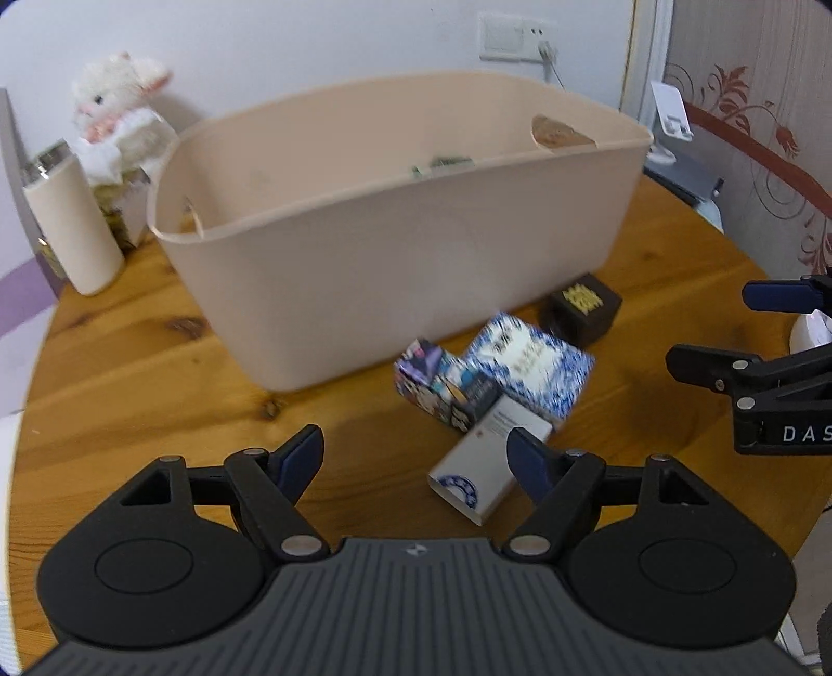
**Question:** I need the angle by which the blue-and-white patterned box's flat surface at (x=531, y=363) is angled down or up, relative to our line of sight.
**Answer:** 37 degrees up

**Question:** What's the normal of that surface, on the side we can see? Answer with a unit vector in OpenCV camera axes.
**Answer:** x=-0.03, y=-0.64, z=-0.77

